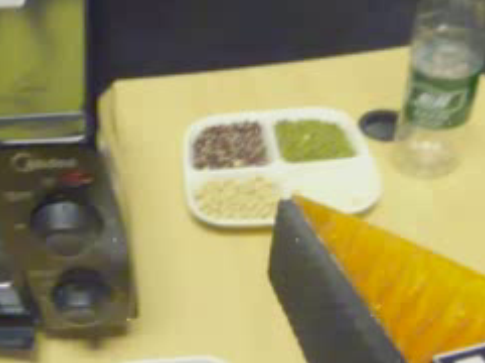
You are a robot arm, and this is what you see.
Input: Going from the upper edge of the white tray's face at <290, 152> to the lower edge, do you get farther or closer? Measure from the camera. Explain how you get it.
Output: Normal (right, down, forward): (0.04, -0.72, -0.70)
Result: closer
